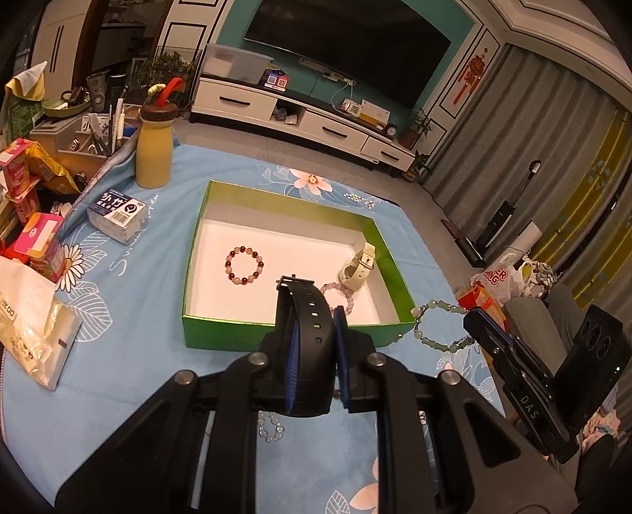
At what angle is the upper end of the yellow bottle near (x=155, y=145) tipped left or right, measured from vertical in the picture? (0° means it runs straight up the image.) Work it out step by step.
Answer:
Ends: upper (x=160, y=103); lower (x=152, y=188)
Result: right by 5 degrees
